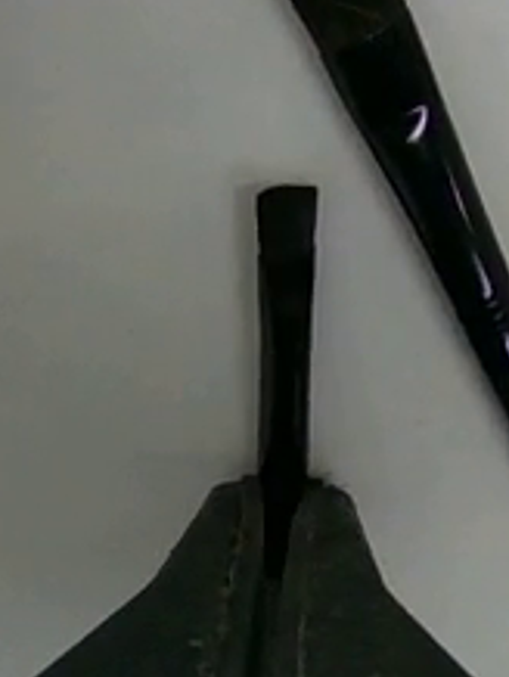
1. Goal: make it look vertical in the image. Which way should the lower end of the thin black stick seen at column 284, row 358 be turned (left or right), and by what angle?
turn it right by 1°
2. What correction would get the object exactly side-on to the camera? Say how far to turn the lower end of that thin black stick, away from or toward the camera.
turn it toward the camera by 28°
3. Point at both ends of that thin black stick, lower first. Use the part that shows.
column 282, row 532 and column 287, row 184
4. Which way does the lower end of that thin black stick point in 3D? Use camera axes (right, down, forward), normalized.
x=0.00, y=0.89, z=0.45
